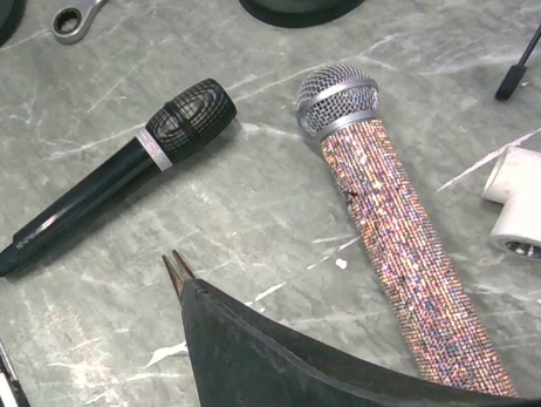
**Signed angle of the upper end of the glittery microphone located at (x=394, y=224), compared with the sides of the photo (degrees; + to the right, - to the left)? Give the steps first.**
Ends: upper (x=322, y=69); lower (x=476, y=401)
Result: -25

